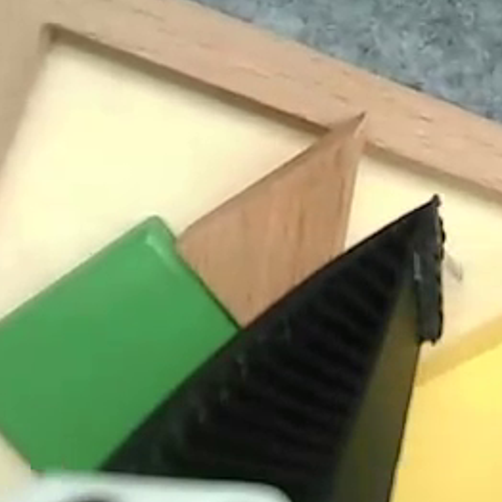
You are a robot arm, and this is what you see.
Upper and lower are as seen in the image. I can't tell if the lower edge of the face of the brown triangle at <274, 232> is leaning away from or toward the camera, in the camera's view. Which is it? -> Away.
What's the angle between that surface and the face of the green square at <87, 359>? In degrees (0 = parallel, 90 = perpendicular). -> 16°.
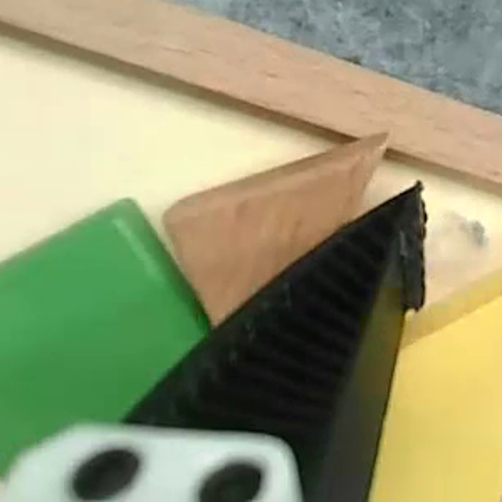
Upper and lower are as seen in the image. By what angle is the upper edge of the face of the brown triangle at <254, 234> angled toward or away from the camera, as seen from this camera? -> 15° toward.
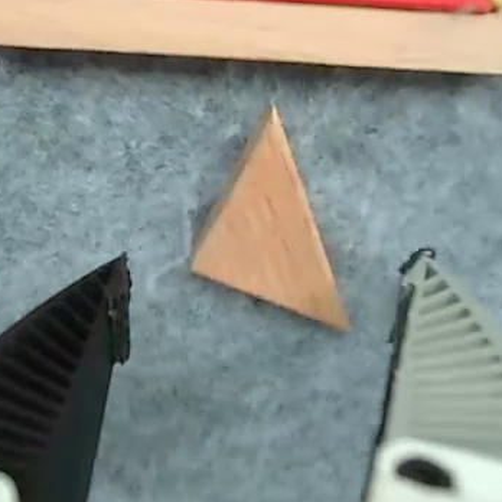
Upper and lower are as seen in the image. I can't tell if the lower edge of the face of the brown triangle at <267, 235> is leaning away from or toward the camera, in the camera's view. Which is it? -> Away.
